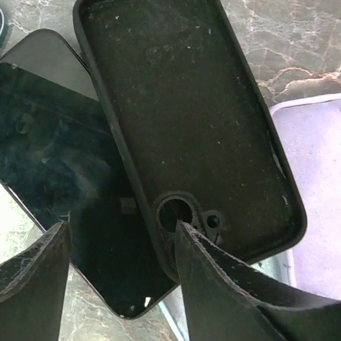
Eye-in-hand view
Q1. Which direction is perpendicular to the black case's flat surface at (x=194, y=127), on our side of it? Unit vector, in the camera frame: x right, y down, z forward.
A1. x=0.15, y=-0.05, z=-0.99

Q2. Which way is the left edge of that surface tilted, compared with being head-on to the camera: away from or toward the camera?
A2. toward the camera

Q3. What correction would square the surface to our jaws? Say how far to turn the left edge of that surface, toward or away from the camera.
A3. turn it away from the camera by 1 deg

